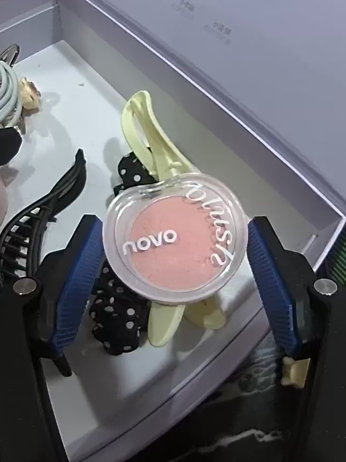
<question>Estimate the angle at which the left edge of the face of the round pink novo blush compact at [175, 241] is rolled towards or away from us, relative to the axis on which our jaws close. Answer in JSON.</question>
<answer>{"direction": "away", "degrees": 4}</answer>
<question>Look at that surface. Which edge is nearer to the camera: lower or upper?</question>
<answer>lower</answer>
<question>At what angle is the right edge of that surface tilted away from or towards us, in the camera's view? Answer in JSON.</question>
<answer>{"direction": "towards", "degrees": 4}</answer>
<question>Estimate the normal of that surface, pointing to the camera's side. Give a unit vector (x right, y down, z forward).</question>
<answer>[-0.07, -0.30, -0.95]</answer>
